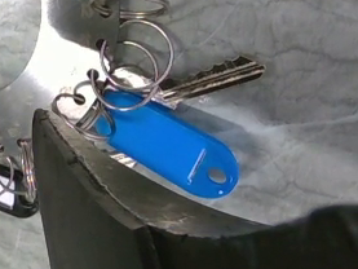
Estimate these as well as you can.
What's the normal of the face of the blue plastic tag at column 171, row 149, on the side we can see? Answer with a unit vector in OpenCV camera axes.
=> (-0.22, 0.40, -0.89)
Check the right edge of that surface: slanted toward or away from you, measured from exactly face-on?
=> toward
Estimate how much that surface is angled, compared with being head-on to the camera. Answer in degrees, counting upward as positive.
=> -25
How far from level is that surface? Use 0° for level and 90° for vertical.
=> 6°
